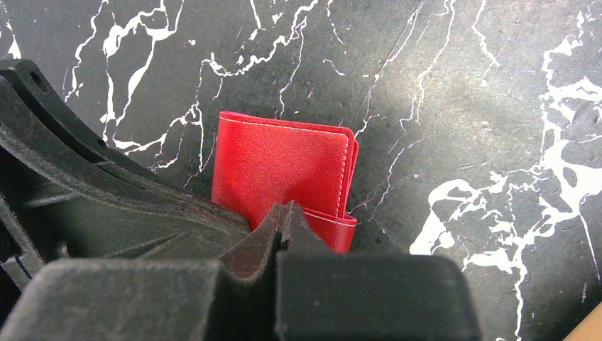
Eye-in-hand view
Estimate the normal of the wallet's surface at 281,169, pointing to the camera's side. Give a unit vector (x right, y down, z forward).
[-0.28, 0.25, -0.93]
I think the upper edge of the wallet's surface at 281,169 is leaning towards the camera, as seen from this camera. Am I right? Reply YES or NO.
YES
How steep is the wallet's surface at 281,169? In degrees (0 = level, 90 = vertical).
6 degrees.
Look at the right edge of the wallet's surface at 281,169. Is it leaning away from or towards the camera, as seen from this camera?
Towards the camera.
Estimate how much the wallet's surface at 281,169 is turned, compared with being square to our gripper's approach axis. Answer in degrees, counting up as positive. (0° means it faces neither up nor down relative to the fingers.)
34
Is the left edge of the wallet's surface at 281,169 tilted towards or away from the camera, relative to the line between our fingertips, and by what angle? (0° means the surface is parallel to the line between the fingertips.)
Away from the camera by 17 degrees.
